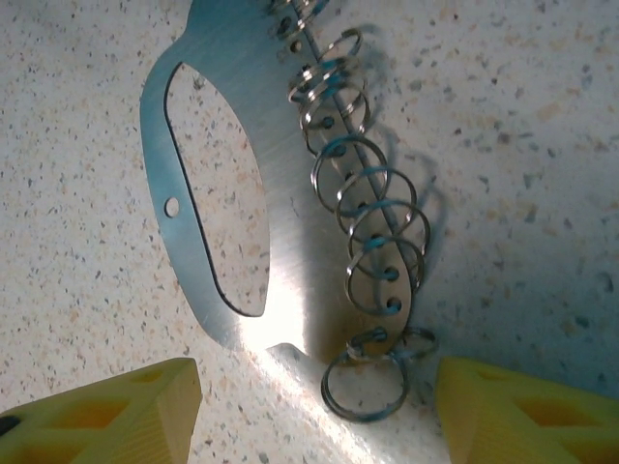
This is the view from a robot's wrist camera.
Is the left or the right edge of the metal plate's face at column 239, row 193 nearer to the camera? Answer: Right.
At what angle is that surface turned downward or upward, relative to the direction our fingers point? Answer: 30 degrees up.
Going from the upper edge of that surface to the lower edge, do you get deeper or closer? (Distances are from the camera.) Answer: Closer.
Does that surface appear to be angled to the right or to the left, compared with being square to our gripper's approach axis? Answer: Left.
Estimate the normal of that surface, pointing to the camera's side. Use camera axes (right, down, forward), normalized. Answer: x=-0.44, y=-0.07, z=-0.90
